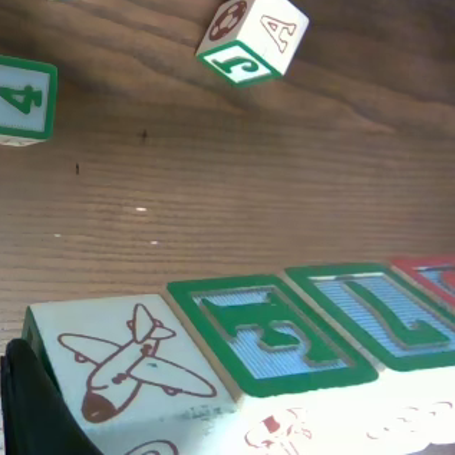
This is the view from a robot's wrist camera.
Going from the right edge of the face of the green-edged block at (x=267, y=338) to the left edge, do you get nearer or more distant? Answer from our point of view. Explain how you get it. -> Normal (right, down, forward): (0.30, -0.78, -0.55)
Result: Nearer
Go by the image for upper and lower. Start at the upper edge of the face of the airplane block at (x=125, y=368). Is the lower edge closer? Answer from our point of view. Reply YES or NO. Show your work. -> Normal (right, down, forward): (0.29, -0.78, -0.55)
Result: YES
